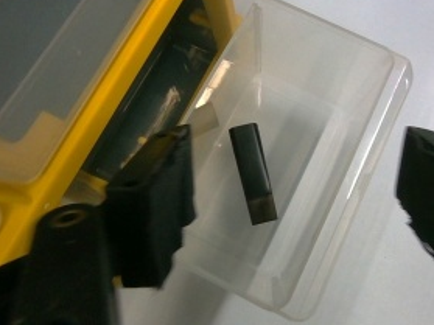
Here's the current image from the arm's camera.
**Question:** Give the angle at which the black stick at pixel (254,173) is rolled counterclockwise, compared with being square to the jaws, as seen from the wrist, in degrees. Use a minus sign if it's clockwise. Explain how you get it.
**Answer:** Ends: upper (242,125); lower (265,222)
Axis, lower to upper (right, down, forward): x=-0.22, y=-0.97, z=0.11
Fingers: x=0.14, y=-0.37, z=0.92
Result: 15

